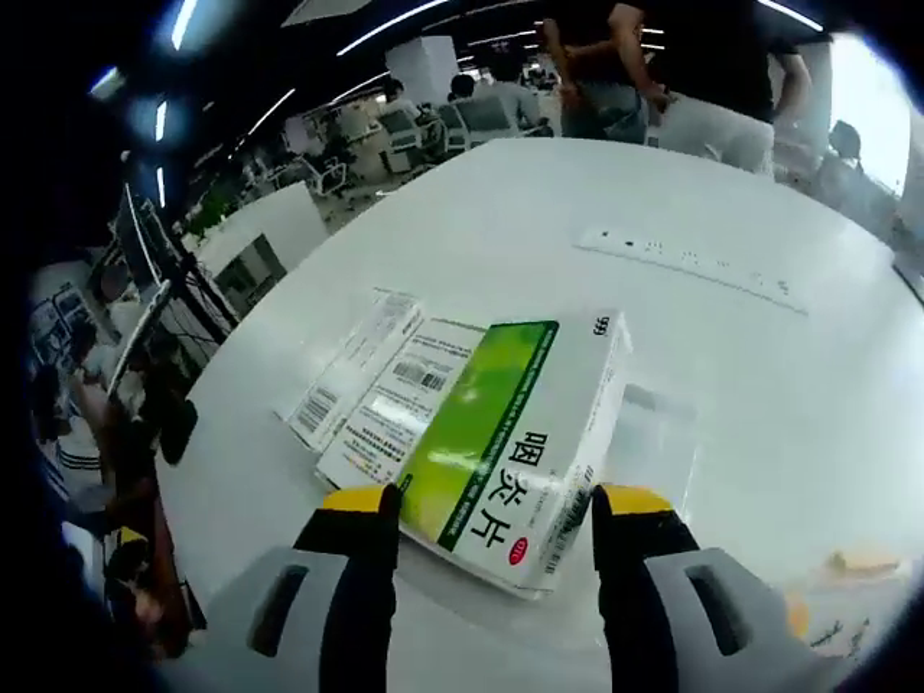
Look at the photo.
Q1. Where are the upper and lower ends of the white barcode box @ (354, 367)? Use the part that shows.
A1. (411, 295) and (303, 442)

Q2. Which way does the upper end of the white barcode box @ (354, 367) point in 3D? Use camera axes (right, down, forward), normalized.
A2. x=0.47, y=-0.74, z=0.48

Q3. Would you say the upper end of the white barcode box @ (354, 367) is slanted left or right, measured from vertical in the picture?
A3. Right

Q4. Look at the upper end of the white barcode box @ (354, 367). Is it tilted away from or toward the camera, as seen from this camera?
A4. Away

